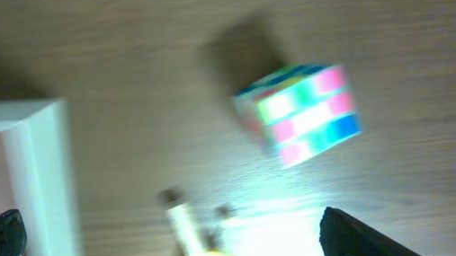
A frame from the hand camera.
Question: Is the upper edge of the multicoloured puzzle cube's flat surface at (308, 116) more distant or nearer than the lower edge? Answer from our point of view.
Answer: nearer

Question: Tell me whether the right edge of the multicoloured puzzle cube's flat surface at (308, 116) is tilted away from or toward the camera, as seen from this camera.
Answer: away

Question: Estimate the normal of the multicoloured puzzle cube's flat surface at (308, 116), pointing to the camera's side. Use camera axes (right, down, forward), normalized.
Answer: x=0.29, y=0.22, z=-0.93

